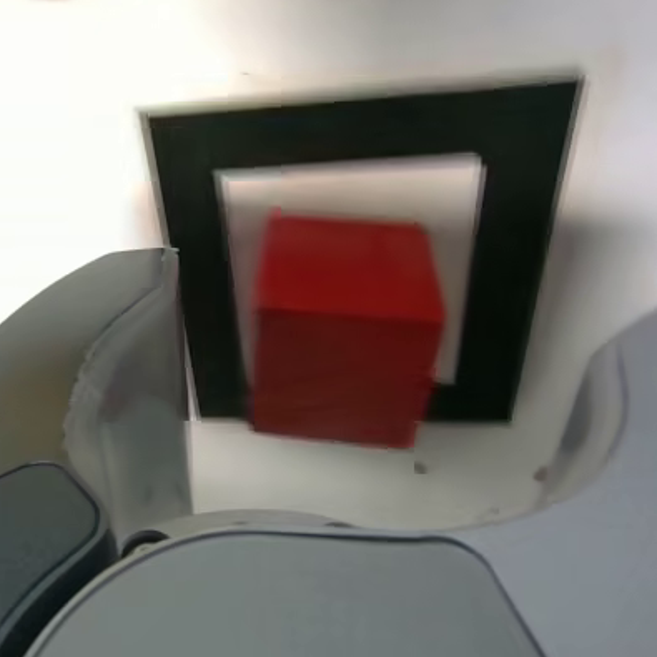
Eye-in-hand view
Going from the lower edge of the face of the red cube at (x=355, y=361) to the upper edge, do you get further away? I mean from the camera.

No

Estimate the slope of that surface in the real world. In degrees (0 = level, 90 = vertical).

2 degrees

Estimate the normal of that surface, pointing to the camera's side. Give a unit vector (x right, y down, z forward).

(-0.02, 0.62, -0.78)

